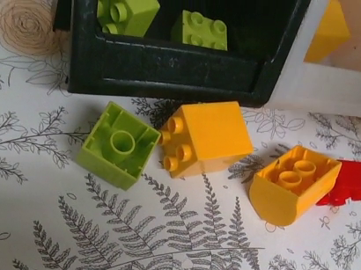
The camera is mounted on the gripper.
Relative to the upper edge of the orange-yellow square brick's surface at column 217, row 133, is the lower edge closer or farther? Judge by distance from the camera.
closer
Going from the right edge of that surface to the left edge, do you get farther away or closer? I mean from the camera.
closer
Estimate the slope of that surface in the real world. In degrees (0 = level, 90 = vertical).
1°
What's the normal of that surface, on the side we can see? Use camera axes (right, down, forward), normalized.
(0.44, -0.40, -0.80)
